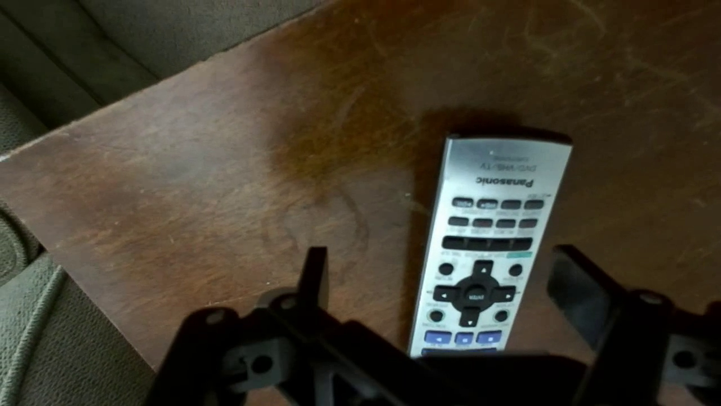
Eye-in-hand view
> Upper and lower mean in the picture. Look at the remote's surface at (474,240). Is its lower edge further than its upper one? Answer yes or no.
yes
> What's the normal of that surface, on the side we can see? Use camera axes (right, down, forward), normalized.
(0.05, 0.45, -0.89)
